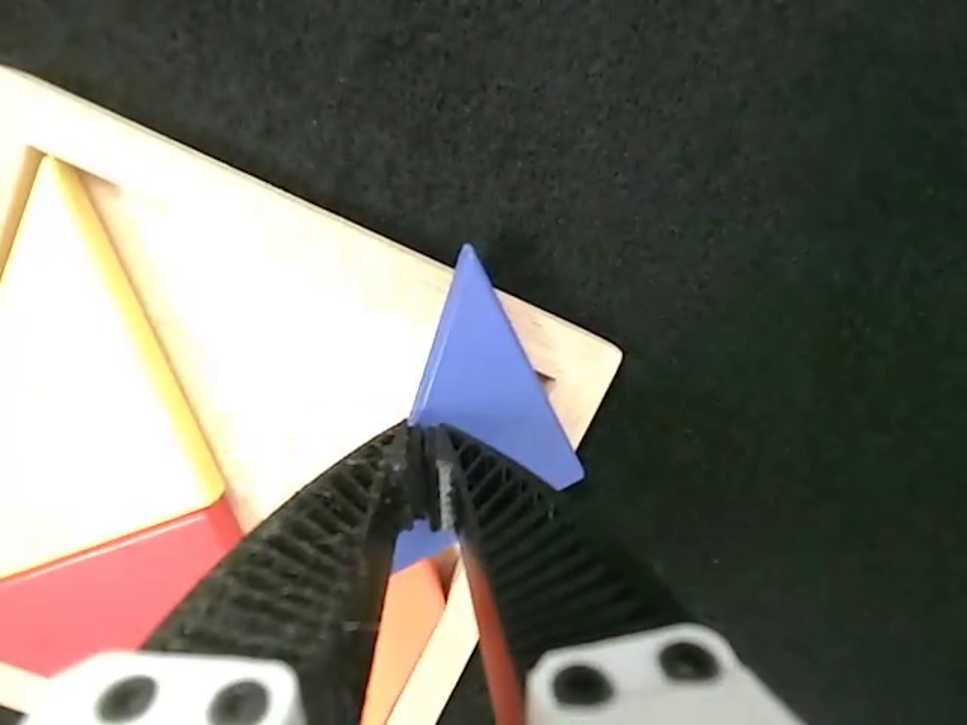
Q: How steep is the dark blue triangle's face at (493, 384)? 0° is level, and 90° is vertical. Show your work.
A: Normal (right, down, forward): [0.02, 0.31, -0.95]
Up: [0.06, 0.23, -0.97]
Result: 5 deg
